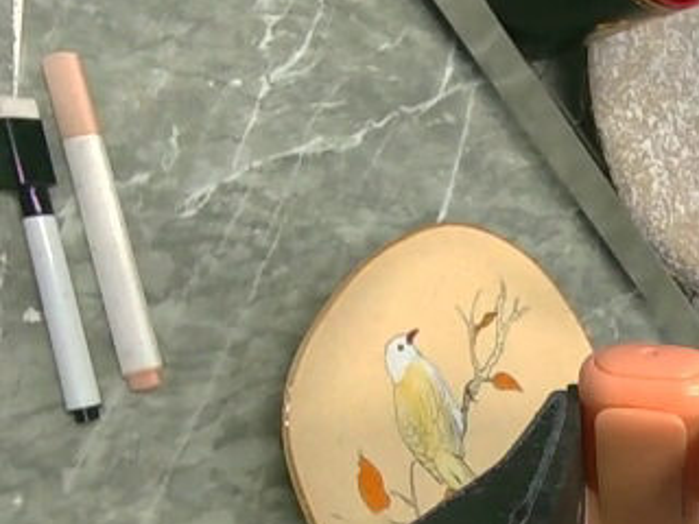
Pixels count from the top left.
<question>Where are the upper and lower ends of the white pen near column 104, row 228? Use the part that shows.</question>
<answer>column 58, row 53 and column 147, row 390</answer>
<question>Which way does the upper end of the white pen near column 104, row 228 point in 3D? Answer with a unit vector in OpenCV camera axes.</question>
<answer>(-0.22, -0.97, 0.09)</answer>
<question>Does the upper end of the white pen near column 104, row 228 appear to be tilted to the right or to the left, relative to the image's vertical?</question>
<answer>left</answer>
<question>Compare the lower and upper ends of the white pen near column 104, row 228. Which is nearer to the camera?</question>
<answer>lower</answer>
